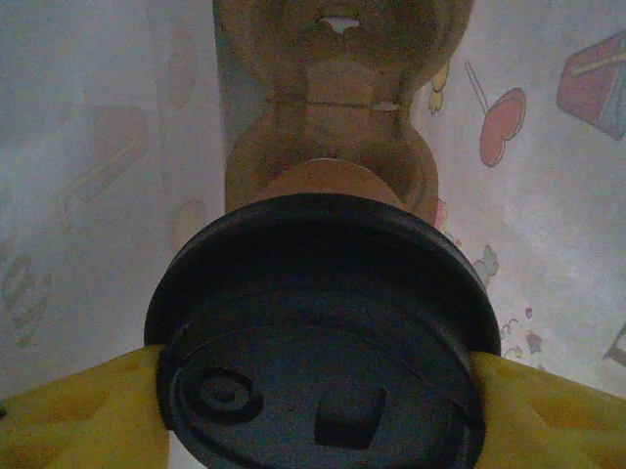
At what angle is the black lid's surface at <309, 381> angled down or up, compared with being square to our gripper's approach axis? 2 deg down
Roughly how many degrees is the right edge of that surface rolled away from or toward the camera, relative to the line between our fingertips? 3 deg toward
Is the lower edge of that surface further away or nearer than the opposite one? Further away
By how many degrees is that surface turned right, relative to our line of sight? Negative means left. -7
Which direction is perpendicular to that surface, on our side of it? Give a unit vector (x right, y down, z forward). [-0.08, 0.49, -0.87]
